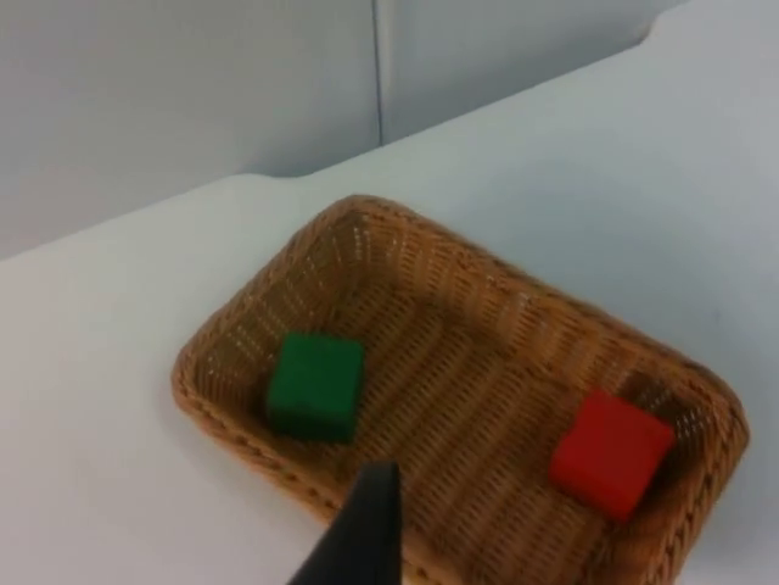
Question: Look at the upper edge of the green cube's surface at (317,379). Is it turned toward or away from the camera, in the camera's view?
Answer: away from the camera

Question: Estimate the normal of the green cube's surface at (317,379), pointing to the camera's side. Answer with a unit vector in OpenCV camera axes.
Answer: x=0.00, y=-0.55, z=-0.84

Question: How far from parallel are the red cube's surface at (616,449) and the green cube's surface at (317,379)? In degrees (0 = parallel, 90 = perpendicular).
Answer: 6°

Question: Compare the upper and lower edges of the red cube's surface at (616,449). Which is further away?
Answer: the upper edge

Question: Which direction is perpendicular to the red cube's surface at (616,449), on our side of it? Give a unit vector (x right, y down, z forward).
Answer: x=-0.11, y=-0.52, z=-0.85

